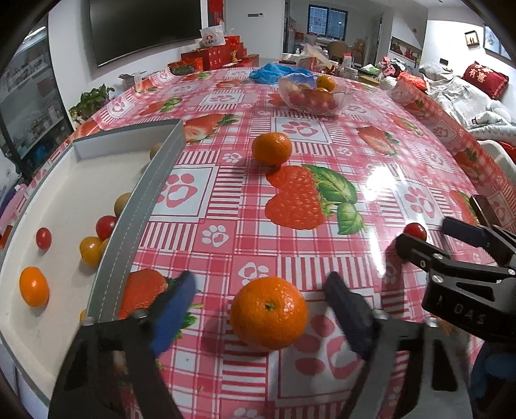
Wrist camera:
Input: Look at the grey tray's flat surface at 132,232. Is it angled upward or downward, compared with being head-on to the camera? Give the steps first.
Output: Normal (right, down, forward): x=0.99, y=0.10, z=0.05
Result: down
